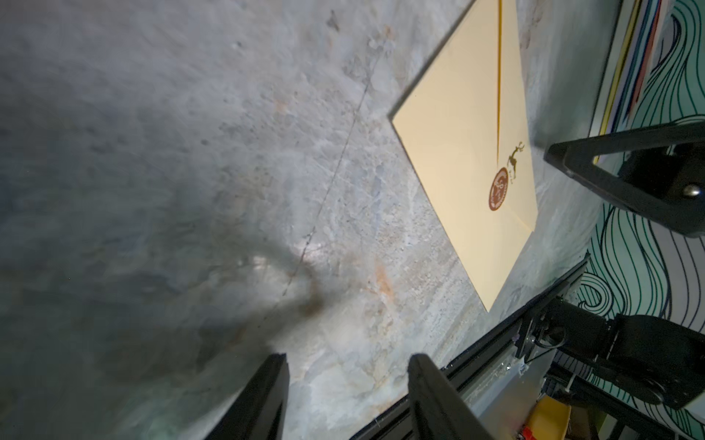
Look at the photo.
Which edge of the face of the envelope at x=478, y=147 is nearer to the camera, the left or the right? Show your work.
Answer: Normal (right, down, forward): (0.61, 0.26, -0.75)
Result: the left edge
